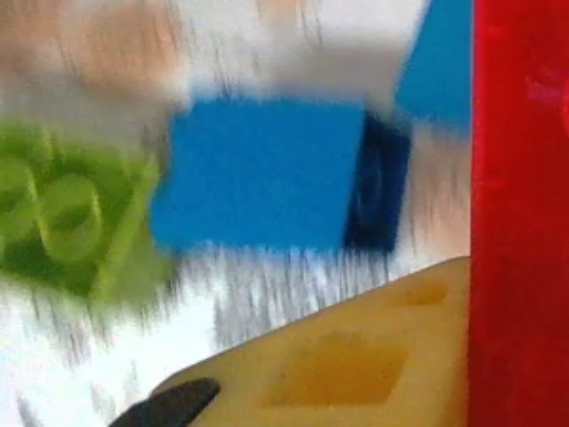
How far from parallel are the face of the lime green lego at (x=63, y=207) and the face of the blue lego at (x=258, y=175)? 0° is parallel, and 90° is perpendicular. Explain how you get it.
Normal (right, down, forward): [-0.47, -0.11, -0.88]
Other normal: [-0.46, -0.09, -0.89]
Result: 2 degrees
